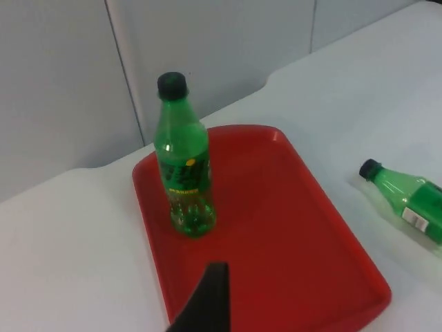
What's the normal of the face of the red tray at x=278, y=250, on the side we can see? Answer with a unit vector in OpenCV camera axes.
[-0.06, -0.71, -0.70]
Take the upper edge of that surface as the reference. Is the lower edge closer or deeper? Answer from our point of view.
closer
